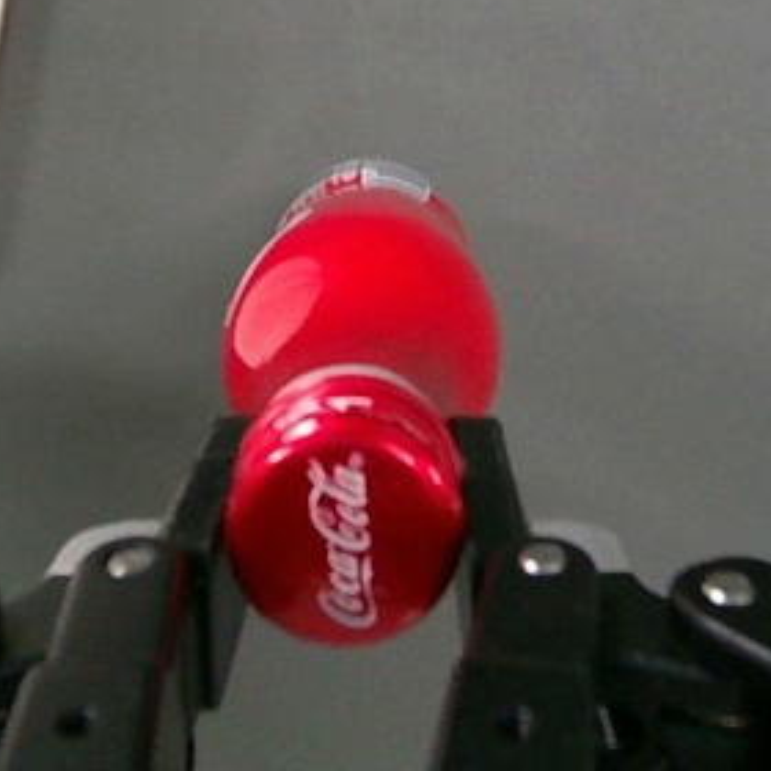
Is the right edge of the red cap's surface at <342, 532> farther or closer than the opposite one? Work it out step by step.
Normal (right, down, forward): x=-0.10, y=0.44, z=-0.89
Result: Closer.
